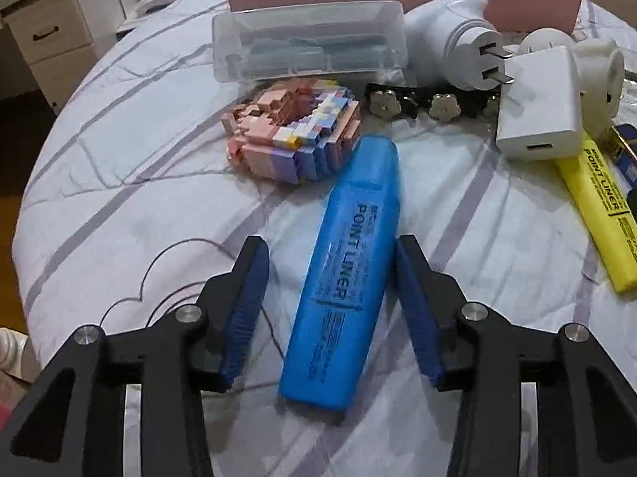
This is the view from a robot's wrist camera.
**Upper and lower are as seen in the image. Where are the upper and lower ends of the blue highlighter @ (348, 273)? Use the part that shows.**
(377, 135) and (314, 407)

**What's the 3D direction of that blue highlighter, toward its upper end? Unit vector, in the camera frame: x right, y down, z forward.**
(0.25, -0.86, 0.44)

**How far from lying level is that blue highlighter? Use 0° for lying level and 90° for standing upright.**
3 degrees.

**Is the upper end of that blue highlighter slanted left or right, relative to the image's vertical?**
Right.

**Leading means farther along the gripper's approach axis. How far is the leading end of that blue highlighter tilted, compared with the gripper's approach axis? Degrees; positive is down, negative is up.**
-34

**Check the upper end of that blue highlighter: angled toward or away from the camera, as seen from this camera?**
Away from the camera.

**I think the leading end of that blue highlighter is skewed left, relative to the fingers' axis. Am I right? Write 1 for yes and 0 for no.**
0

